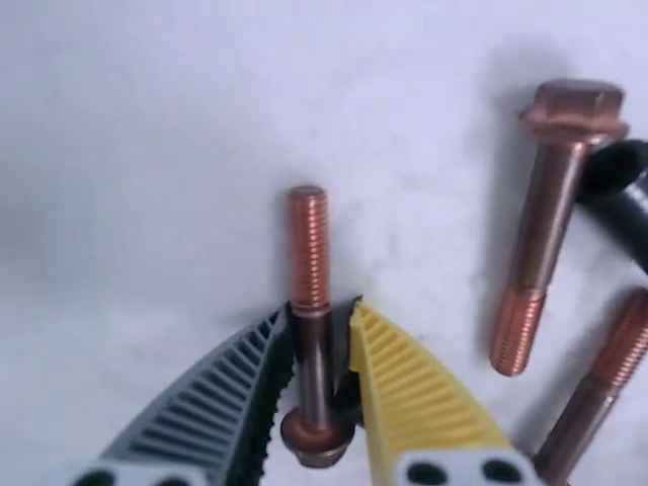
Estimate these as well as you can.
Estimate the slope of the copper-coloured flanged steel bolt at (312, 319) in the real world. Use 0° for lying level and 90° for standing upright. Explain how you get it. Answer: Ends: lower (316, 467); upper (309, 186)
Axis, upper to lower (right, down, forward): x=0.01, y=0.95, z=0.31
Up: x=0.02, y=0.37, z=-0.93
Result: 4°
